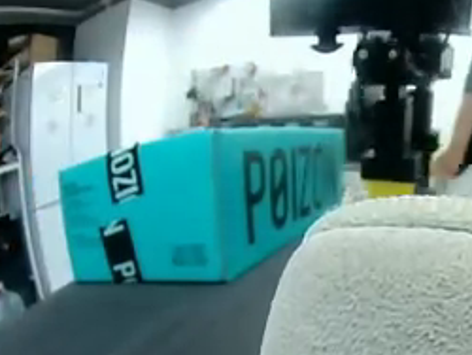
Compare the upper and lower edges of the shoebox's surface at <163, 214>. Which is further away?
lower
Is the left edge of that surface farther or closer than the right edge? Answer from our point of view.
farther
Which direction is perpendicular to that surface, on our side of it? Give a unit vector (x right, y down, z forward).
x=-0.51, y=0.12, z=-0.85
